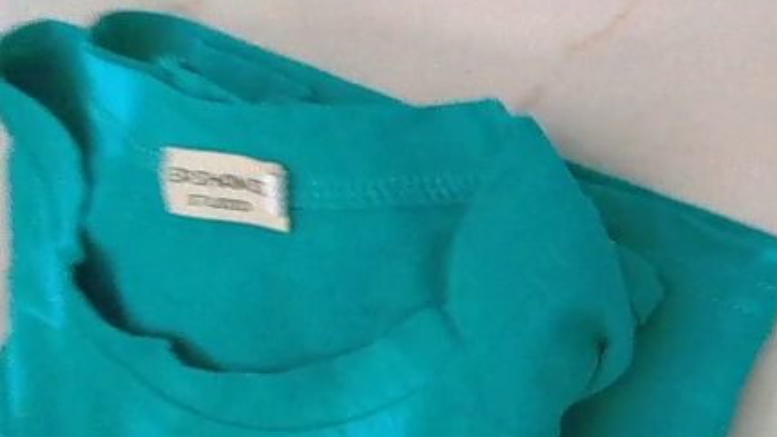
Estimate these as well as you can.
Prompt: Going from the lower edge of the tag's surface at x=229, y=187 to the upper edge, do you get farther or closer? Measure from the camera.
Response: closer

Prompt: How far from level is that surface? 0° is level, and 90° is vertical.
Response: 16°

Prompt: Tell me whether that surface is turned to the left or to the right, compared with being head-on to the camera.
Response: left

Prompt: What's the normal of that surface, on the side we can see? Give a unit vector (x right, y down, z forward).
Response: [-0.60, 0.17, -0.78]

